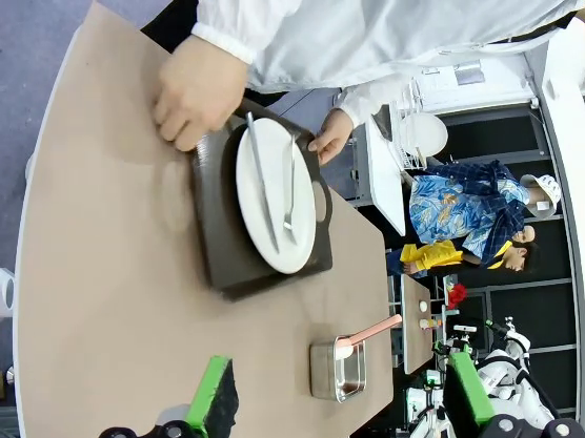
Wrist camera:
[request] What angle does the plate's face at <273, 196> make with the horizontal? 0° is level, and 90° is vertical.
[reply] 7 degrees
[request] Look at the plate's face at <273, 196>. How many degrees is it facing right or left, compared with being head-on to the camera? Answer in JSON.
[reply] {"direction": "right", "degrees": 54}
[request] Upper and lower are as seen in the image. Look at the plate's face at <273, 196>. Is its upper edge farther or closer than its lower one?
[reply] farther
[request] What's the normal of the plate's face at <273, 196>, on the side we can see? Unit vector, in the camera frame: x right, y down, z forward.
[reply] [0.82, -0.13, -0.55]
